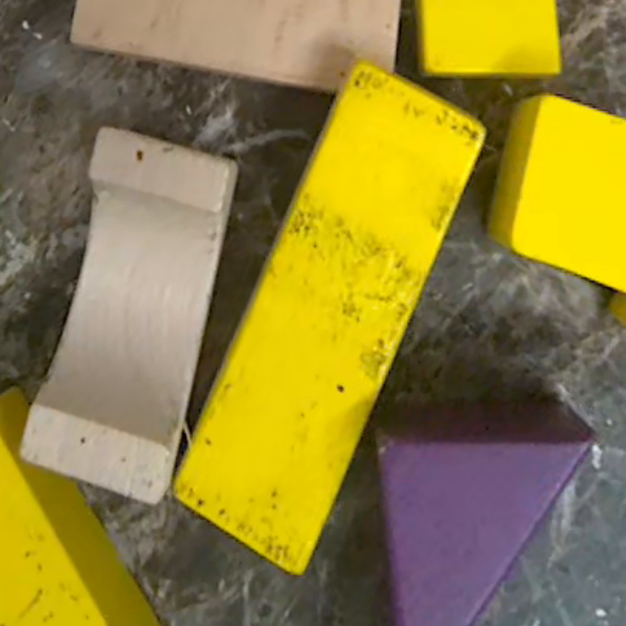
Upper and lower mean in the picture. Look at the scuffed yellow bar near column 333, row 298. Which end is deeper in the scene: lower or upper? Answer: Lower.
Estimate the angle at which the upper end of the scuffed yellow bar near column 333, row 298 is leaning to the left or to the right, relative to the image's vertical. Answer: 21 degrees right.
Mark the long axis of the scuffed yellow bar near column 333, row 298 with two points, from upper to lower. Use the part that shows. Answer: column 416, row 85 and column 236, row 543
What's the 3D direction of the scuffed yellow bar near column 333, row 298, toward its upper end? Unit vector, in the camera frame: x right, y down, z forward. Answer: [0.42, -0.87, -0.26]
